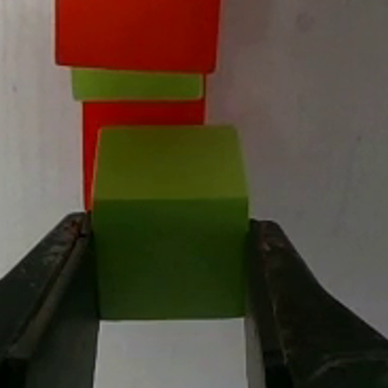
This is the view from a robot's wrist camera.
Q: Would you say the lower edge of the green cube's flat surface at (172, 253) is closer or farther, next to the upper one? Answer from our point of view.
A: Farther
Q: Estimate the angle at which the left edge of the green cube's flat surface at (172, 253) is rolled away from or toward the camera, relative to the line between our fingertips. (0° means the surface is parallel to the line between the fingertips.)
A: 2 deg toward
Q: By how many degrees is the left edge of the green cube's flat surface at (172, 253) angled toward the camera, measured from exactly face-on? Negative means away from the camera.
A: -1
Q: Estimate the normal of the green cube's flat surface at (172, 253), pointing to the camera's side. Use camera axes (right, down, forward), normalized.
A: x=0.01, y=0.49, z=-0.87
